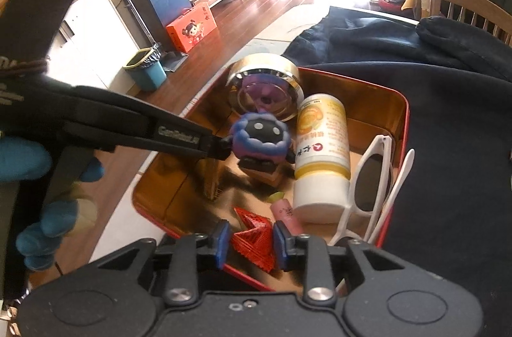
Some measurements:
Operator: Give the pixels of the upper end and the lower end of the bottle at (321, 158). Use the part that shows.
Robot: (320, 93) and (319, 223)
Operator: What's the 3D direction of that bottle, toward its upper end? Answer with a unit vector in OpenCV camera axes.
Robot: [0.14, -0.88, 0.46]
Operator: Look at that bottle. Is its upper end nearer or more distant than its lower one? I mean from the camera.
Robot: More distant.
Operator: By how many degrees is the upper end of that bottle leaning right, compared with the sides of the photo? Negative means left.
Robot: 0
